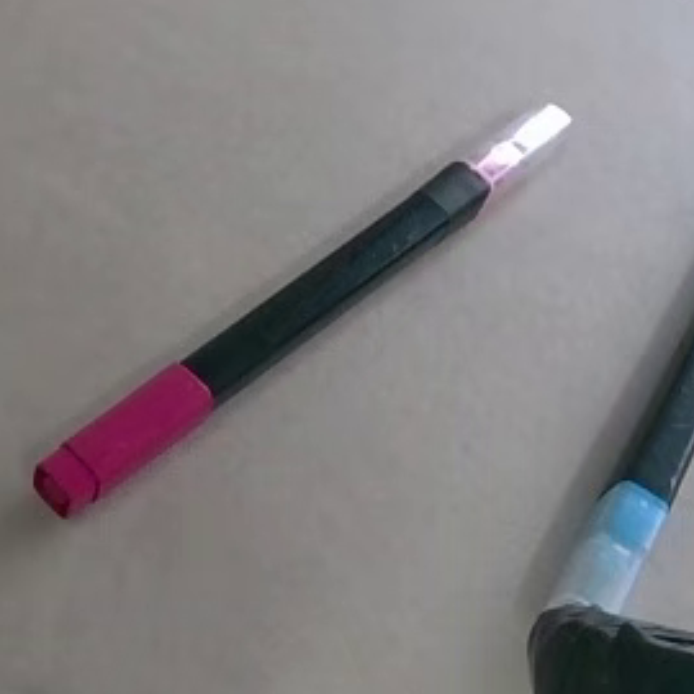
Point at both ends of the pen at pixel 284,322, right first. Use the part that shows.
564,110 and 45,503
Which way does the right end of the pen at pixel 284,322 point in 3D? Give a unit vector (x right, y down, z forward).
x=0.59, y=-0.47, z=0.65
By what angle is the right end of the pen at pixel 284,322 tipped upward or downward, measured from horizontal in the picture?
upward by 37°
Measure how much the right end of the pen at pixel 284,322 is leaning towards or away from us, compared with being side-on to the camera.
away from us by 43°
